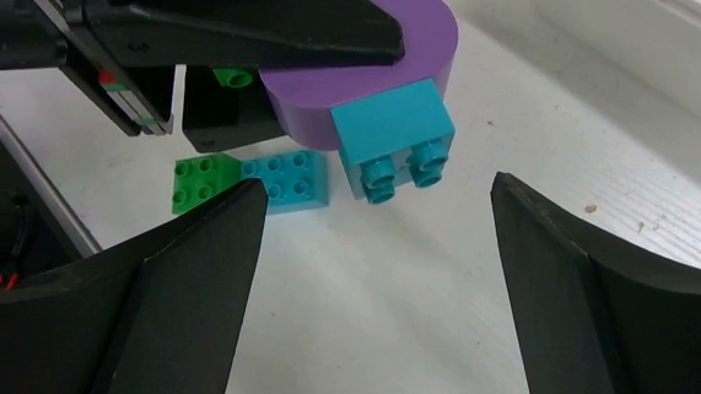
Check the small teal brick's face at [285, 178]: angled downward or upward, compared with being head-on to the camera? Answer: Upward.
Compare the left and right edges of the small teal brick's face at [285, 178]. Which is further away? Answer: The left edge.
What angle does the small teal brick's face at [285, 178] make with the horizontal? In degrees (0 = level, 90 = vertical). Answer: 3 deg.
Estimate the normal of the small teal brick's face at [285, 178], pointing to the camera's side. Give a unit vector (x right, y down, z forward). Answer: [-0.32, -0.24, -0.92]
